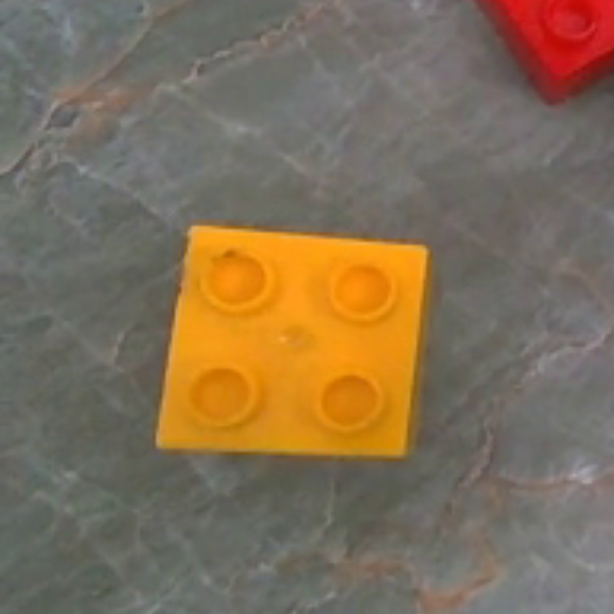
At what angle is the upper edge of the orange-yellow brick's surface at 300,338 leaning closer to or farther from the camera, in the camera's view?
3° farther
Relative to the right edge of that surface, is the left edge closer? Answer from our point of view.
nope
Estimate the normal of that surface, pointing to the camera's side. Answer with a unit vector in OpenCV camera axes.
[-0.14, -0.08, -0.99]
